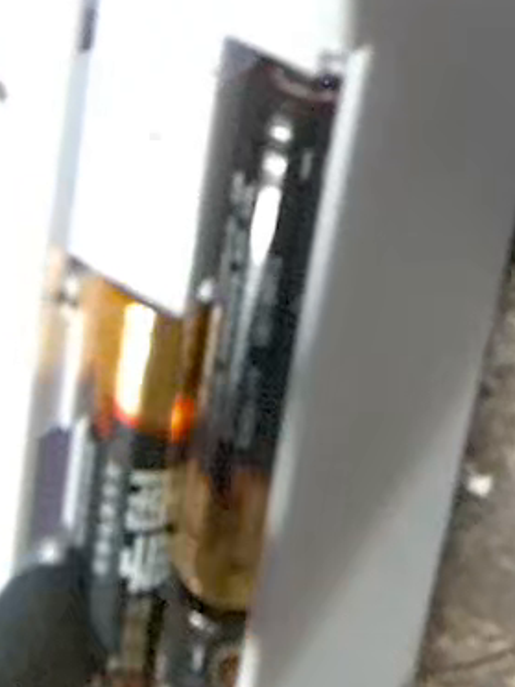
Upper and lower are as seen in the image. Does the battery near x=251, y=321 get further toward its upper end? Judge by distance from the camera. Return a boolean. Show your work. Ends: upper x=291, y=65; lower x=206, y=610
Axis, lower to upper (right, down, forward): x=0.13, y=-0.83, z=-0.54
Result: False
